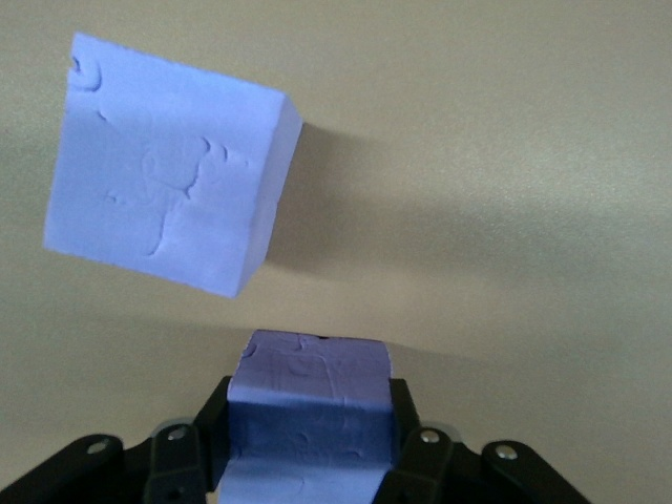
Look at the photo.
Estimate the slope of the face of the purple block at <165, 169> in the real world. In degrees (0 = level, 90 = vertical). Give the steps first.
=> Normal (right, down, forward): (0.02, 0.15, -0.99)
Up: (0.01, 0.15, -0.99)
Result: 0 degrees
